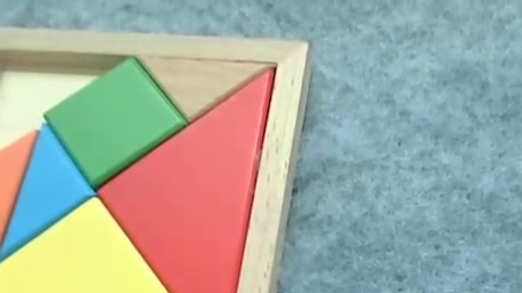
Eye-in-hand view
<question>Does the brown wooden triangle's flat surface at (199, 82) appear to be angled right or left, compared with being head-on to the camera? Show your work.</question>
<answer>Normal (right, down, forward): x=-0.22, y=-0.52, z=-0.82
Result: left</answer>
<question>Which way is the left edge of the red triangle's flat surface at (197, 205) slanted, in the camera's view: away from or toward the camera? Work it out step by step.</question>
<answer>Normal (right, down, forward): x=-0.21, y=-0.50, z=-0.84
Result: away</answer>
